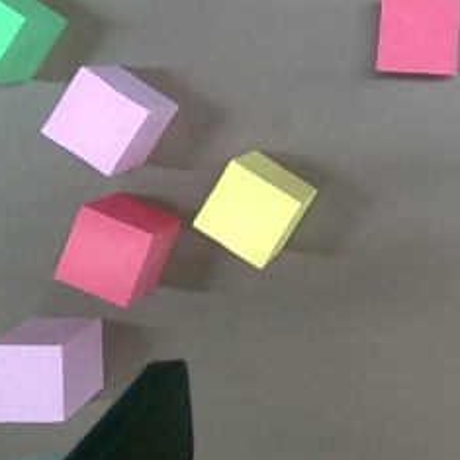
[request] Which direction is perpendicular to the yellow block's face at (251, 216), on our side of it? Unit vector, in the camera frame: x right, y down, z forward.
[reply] [-0.34, 0.20, -0.92]
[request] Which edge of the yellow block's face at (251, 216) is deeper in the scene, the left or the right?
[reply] Left
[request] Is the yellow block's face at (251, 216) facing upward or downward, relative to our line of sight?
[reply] Down
